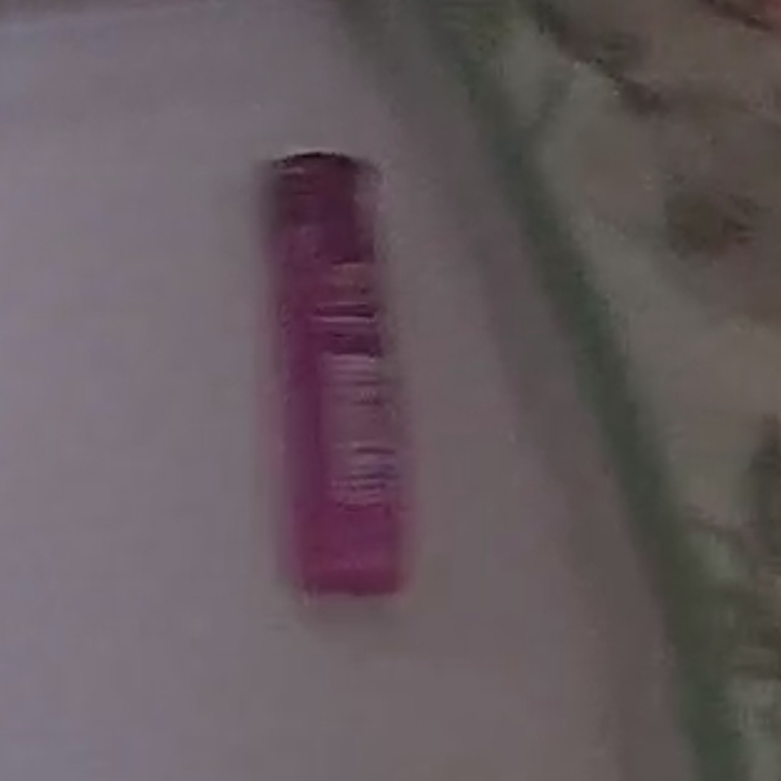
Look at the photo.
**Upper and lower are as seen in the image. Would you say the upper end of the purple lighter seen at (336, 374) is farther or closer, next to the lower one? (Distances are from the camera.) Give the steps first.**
Ends: upper (307, 151); lower (350, 598)
Axis, lower to upper (right, down, forward): x=-0.12, y=-0.89, z=0.44
Result: farther

